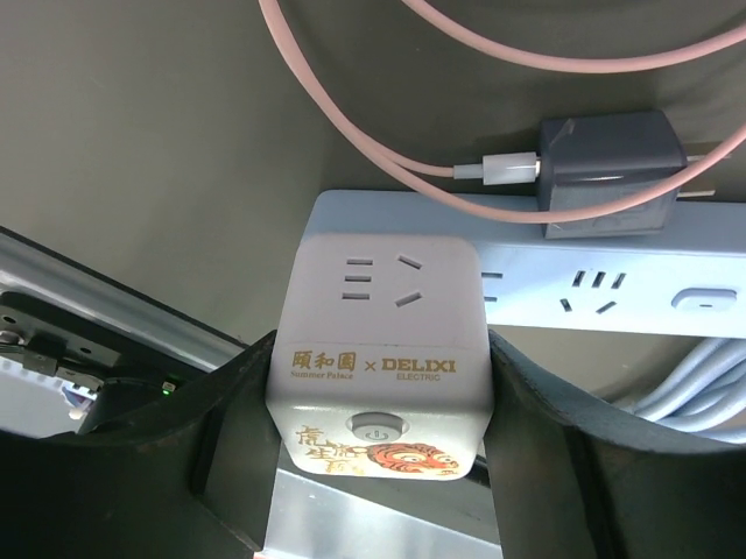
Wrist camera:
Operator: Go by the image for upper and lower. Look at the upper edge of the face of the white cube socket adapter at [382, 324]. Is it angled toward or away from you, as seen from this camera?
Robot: away
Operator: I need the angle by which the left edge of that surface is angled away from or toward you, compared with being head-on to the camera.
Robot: 2 deg away
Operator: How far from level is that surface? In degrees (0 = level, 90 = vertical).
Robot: 85 deg
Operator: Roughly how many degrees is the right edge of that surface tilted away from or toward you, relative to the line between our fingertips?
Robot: 1 deg toward
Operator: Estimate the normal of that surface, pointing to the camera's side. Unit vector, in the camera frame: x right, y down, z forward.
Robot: x=-0.05, y=-0.56, z=-0.82
